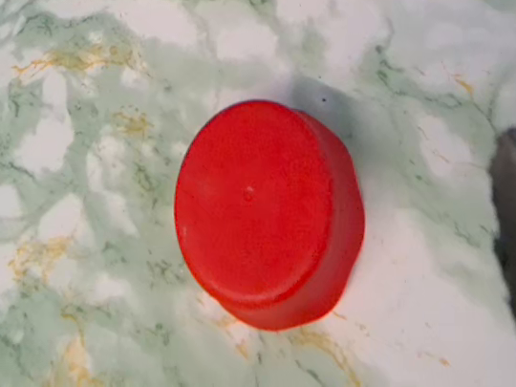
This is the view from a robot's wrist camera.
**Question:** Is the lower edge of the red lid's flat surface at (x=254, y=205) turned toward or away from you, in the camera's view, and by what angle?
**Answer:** 8 deg toward

